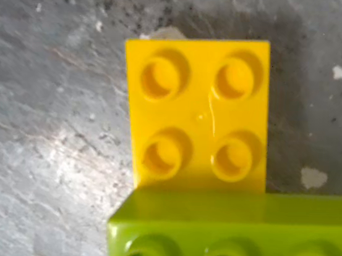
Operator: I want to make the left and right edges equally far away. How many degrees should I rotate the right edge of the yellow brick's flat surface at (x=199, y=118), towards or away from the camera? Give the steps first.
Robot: Normal (right, down, forward): x=-0.18, y=0.16, z=-0.97
Result: Turn it 7 degrees away from the camera.
